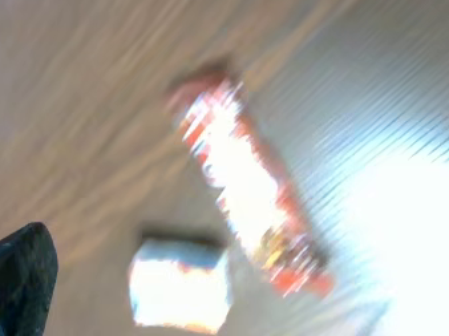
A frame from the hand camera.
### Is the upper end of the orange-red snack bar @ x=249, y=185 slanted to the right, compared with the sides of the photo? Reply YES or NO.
NO

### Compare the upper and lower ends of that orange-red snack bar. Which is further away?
The lower end.

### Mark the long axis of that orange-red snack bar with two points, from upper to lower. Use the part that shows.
x=194, y=76 and x=309, y=303

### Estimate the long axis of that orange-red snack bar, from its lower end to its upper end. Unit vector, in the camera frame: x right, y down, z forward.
x=-0.45, y=-0.86, z=-0.23

